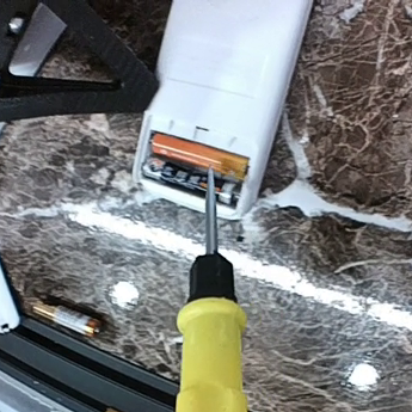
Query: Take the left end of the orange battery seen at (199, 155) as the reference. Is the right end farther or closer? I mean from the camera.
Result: closer
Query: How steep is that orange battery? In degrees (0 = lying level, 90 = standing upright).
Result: 2°
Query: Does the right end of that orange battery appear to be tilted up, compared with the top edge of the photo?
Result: no
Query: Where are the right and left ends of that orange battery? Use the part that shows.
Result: (247, 169) and (151, 142)
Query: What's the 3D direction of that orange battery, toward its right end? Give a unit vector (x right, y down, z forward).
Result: (0.90, 0.30, -0.31)
